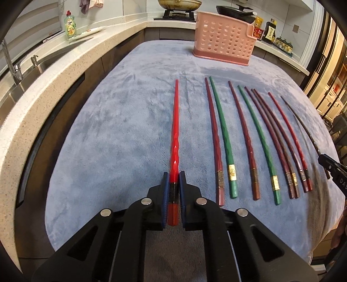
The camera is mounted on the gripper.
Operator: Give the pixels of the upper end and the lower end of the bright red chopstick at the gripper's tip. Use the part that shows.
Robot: (176, 79) and (172, 225)
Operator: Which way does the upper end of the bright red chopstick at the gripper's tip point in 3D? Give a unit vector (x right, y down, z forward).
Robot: (0.03, -0.79, 0.61)
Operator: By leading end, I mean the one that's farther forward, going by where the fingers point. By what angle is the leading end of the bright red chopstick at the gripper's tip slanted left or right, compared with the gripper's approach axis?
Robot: Right by 2°
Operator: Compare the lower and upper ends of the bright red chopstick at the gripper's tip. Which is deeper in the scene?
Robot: Upper
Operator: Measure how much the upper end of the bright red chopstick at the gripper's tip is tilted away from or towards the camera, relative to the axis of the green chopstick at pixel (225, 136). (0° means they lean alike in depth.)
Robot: Away by 4°
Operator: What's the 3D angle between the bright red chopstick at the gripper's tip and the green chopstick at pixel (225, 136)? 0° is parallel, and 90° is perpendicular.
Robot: 4°
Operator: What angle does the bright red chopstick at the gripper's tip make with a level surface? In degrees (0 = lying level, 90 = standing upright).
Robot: 5°
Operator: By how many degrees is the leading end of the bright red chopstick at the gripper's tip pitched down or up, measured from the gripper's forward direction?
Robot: Up by 37°
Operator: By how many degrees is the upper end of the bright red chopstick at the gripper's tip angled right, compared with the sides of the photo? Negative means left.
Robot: 2
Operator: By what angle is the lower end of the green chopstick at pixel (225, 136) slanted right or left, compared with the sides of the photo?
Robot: Right by 11°
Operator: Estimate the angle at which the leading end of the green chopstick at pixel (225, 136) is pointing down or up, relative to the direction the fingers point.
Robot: Up by 41°
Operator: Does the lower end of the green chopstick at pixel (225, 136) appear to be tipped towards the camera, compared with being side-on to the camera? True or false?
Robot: True
